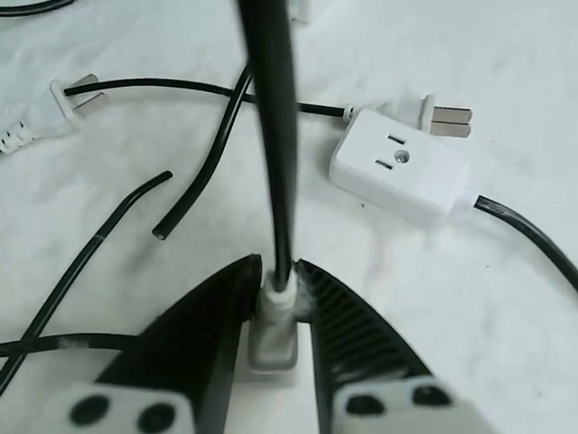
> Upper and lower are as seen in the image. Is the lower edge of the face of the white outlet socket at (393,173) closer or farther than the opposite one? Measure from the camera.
closer
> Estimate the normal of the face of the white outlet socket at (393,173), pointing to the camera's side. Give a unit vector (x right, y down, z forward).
[0.00, -0.36, -0.93]
